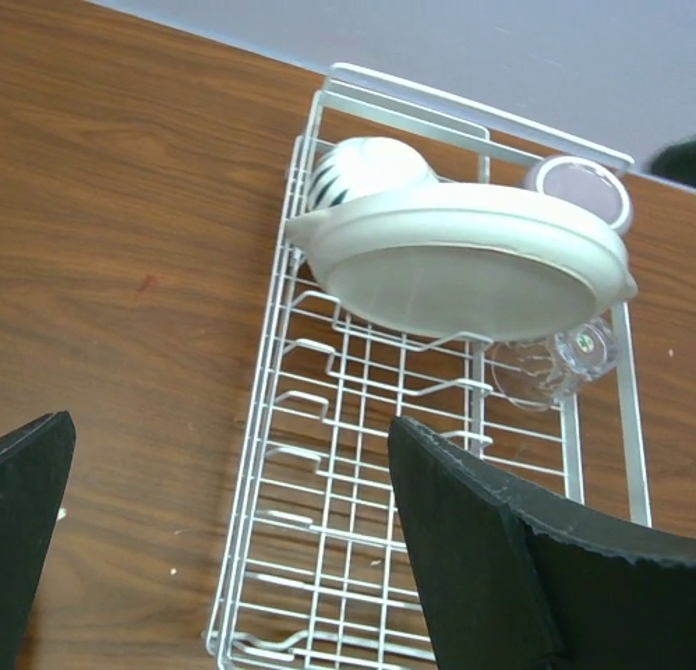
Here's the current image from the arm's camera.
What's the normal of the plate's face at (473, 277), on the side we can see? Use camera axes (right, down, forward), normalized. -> (-0.15, 0.94, -0.31)
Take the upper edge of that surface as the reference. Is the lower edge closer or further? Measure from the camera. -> Further.
